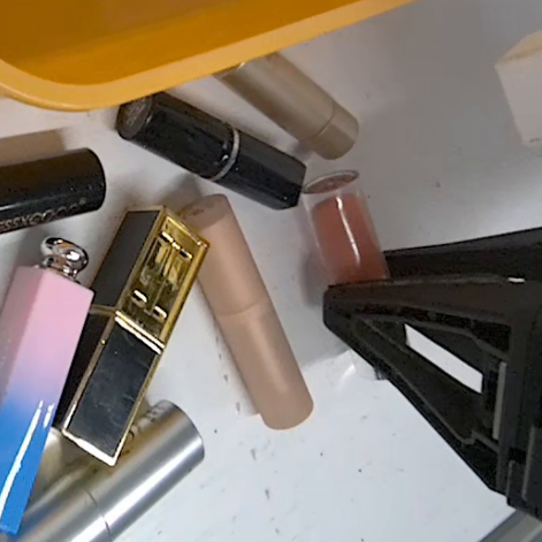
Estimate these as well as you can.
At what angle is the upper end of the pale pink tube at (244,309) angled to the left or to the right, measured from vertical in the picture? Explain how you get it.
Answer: Ends: upper (204,197); lower (287,428)
Result: To the left by 20°.
